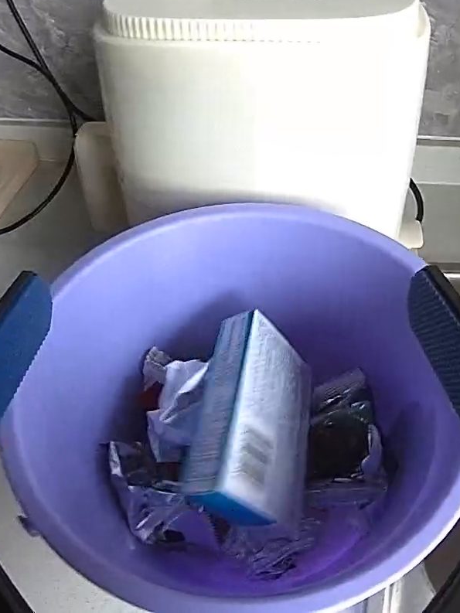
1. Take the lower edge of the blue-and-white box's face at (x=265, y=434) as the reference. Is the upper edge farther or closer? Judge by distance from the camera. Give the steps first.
Normal (right, down, forward): [0.73, -0.35, -0.58]
Result: Farther
